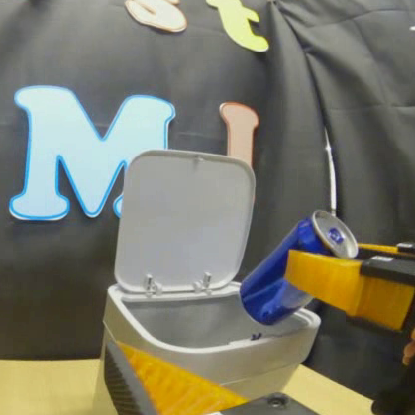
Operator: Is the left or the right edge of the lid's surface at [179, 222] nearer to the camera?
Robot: left
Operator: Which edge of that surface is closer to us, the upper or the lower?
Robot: upper
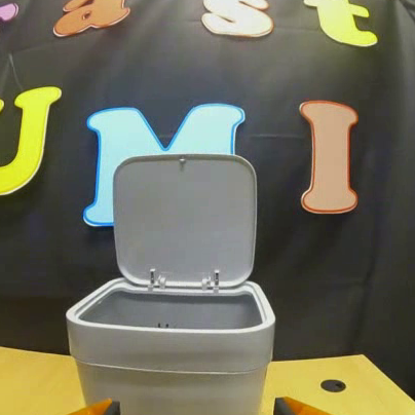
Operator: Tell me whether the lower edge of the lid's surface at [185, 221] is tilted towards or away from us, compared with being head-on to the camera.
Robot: away
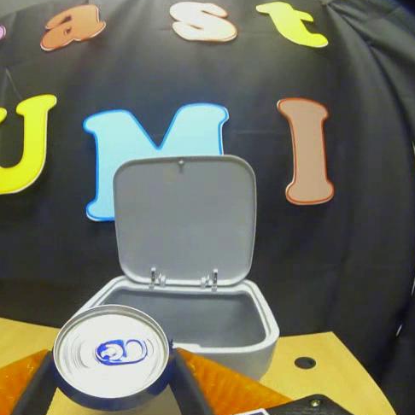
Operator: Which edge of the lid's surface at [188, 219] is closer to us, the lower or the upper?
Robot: upper
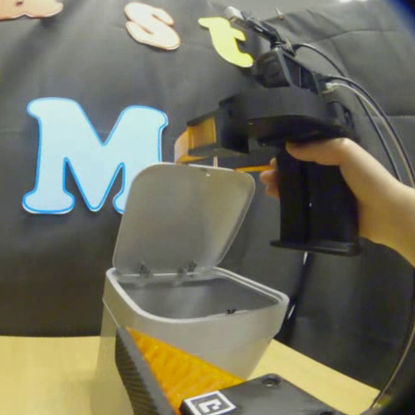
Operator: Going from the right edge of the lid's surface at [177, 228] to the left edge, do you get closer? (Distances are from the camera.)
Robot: yep
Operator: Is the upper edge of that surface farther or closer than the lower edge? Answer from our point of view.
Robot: closer
